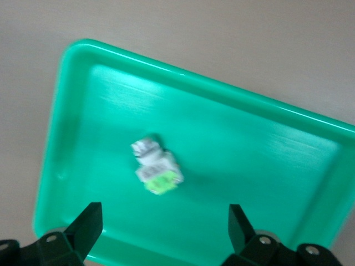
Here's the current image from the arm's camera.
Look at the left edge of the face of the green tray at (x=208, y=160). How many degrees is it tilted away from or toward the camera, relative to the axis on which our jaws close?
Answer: 4 deg away from the camera
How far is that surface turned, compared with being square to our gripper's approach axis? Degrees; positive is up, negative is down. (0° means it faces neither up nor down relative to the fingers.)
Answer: -8
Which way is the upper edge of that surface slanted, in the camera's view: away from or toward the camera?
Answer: Toward the camera
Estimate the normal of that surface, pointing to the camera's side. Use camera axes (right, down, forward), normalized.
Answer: [-0.07, 0.22, -0.97]
